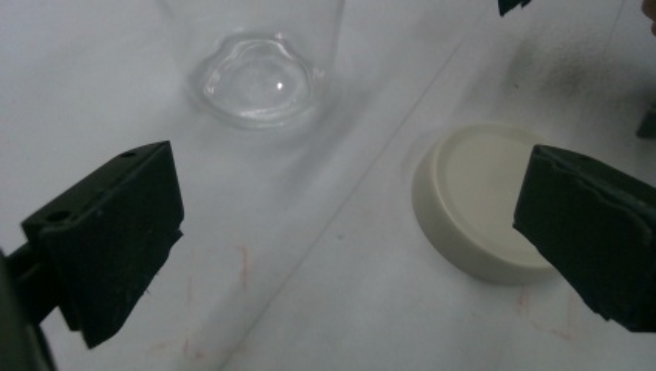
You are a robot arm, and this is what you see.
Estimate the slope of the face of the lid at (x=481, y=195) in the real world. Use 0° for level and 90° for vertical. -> 1 deg
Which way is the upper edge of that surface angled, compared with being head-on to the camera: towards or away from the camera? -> Away
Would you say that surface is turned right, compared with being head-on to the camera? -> Yes
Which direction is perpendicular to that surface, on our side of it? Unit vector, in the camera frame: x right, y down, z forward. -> x=0.10, y=-0.49, z=-0.87
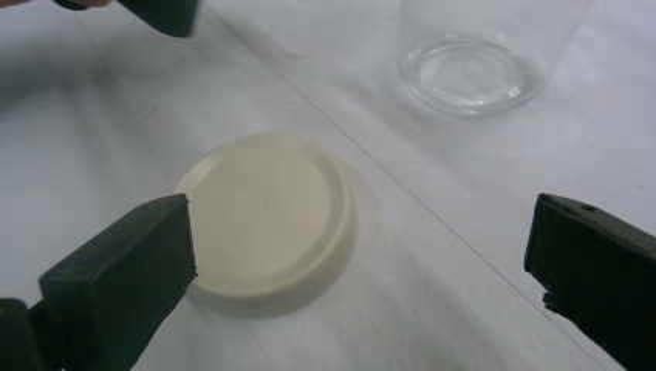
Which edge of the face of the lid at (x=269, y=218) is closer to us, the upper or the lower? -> Lower
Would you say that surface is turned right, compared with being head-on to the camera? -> No
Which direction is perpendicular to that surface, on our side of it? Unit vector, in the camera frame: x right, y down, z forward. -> x=-0.10, y=-0.55, z=-0.83
